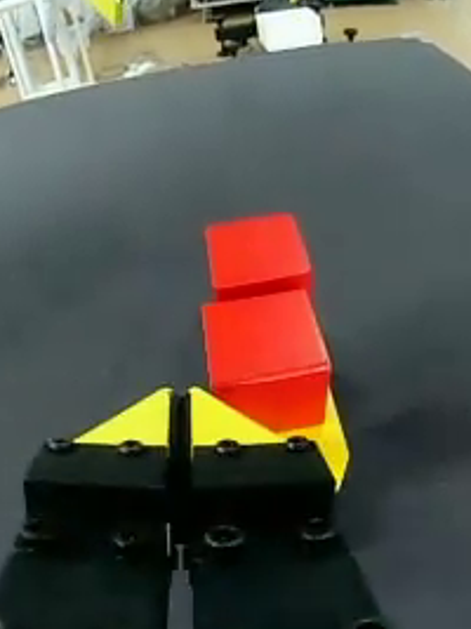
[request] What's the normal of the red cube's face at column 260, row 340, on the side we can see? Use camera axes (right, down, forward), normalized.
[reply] (-0.10, -0.66, -0.74)
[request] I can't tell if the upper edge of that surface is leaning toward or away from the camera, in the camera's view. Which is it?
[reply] Away from the camera
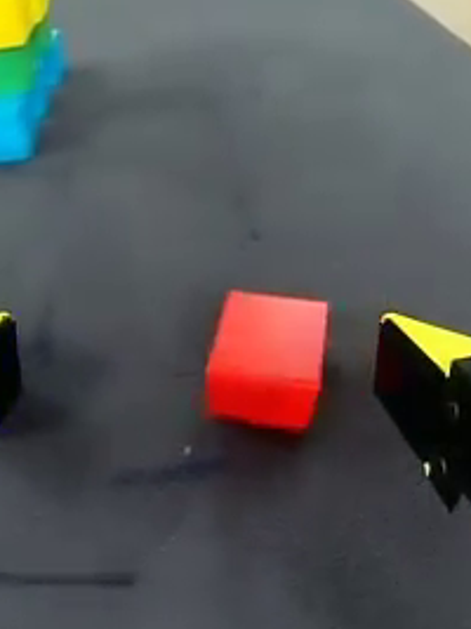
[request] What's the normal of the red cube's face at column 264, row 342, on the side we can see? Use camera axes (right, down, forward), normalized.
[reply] (-0.01, -0.55, -0.84)
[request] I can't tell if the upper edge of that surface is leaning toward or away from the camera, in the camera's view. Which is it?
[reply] Away from the camera
